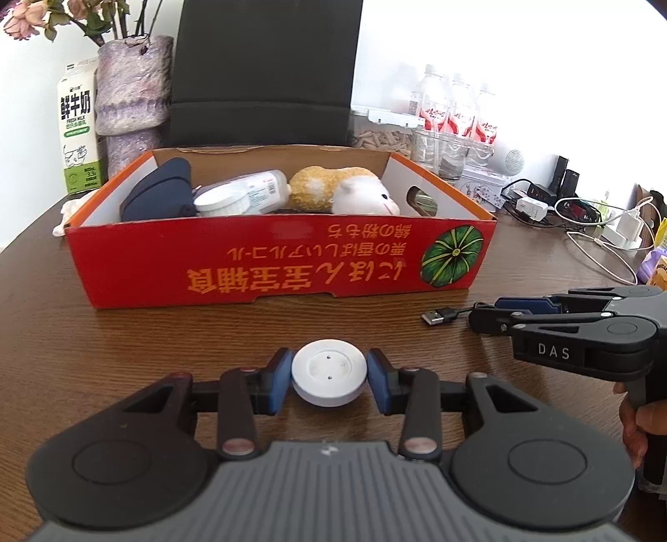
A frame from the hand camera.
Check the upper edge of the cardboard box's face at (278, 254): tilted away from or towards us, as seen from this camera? towards
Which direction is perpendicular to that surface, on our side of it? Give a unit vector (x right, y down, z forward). x=0.23, y=0.61, z=-0.76
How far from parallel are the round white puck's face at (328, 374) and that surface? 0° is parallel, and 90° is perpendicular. 84°
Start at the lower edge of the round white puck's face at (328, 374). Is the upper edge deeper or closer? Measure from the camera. deeper
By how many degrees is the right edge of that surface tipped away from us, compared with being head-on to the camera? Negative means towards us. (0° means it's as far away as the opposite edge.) -2
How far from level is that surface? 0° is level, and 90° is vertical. 13°
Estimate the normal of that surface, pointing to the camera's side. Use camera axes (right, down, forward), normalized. x=-0.01, y=-0.71, z=-0.70
